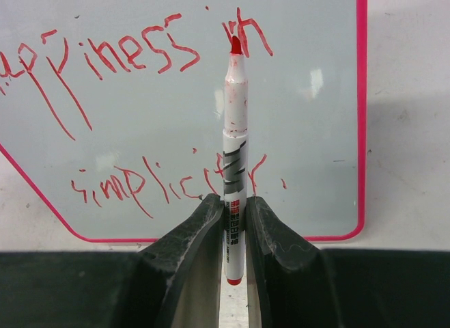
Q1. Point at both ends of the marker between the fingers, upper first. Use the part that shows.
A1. (236,36) and (234,285)

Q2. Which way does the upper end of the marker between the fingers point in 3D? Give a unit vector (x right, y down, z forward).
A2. x=-0.01, y=-0.91, z=-0.41

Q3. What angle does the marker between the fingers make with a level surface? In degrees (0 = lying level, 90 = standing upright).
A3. 38°

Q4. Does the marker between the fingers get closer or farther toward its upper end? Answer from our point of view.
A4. closer

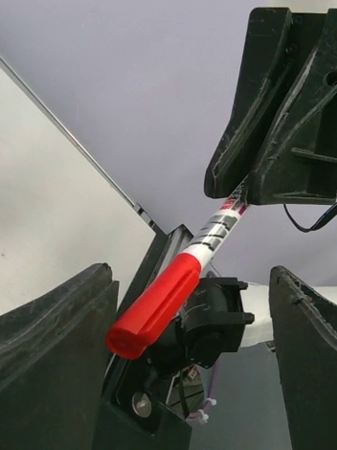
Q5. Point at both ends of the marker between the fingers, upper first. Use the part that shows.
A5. (248,188) and (118,357)

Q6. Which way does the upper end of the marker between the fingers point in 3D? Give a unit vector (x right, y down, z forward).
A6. x=0.47, y=-0.49, z=0.73

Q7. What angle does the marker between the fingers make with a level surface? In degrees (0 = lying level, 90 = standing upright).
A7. 15°

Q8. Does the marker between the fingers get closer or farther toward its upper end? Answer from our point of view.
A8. farther

